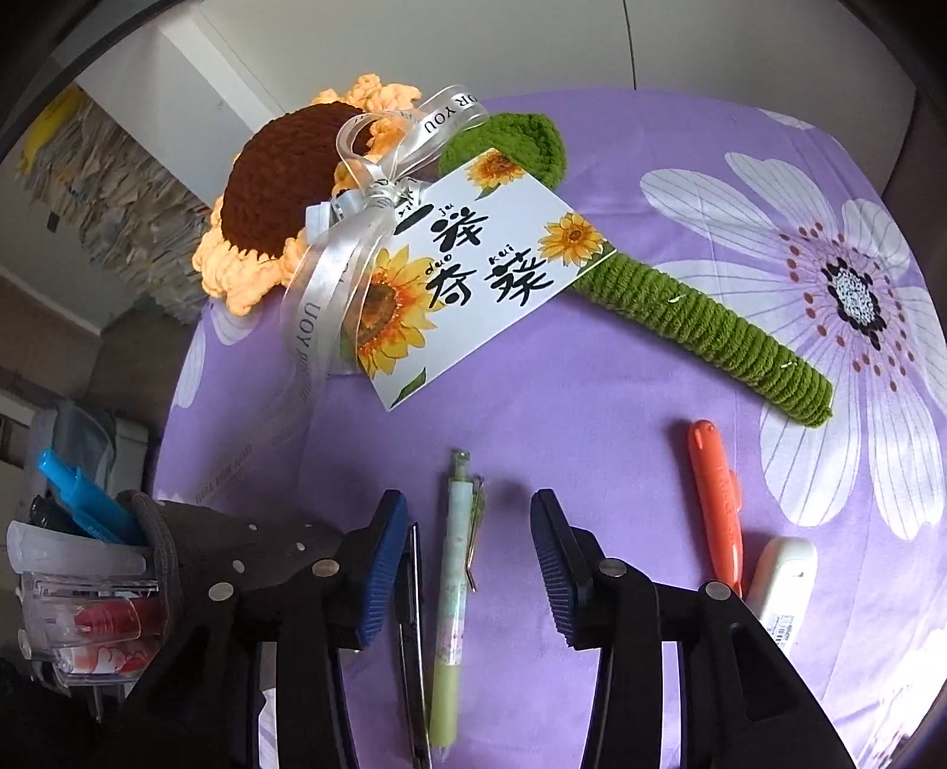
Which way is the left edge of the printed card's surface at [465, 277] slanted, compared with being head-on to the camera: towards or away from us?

Away from us.

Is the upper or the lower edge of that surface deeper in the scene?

The upper edge.

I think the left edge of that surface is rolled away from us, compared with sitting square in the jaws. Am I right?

Yes.

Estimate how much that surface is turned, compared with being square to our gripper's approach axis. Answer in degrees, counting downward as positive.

-25

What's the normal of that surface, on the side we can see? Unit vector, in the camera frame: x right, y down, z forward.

(-0.29, -0.23, -0.93)

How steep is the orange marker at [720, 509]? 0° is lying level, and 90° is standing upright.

2 degrees.

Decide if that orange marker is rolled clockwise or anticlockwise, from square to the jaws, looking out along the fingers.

Anticlockwise.

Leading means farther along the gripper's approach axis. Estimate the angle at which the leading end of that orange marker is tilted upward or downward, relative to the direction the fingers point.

Upward by 56 degrees.

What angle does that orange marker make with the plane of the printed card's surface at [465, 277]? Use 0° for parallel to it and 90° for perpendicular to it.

5 degrees.

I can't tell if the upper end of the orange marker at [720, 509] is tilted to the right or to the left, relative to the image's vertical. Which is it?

To the left.

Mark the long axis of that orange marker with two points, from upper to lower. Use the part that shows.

[700, 420] and [731, 599]

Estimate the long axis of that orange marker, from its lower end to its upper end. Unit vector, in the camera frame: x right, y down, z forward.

(-0.15, -0.92, 0.37)

